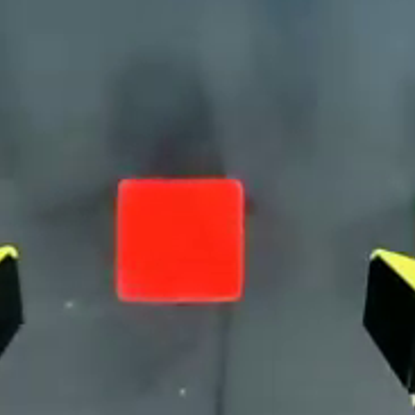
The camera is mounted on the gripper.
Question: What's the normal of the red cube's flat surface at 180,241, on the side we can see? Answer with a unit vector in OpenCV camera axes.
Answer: (0.08, 0.07, -0.99)

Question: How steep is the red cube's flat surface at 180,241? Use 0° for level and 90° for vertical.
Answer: 2 degrees.

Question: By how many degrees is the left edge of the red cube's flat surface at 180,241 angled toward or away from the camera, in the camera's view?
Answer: 1 degree toward.

